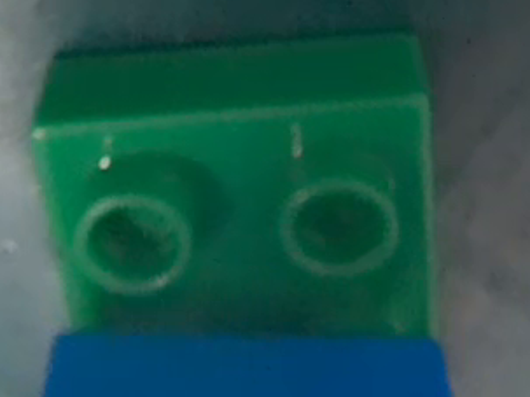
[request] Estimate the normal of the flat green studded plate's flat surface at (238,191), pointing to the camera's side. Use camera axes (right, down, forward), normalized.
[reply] x=0.00, y=0.50, z=-0.86
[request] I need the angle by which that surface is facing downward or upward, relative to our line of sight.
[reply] 30 deg downward
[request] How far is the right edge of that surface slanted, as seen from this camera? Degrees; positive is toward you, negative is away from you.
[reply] 2
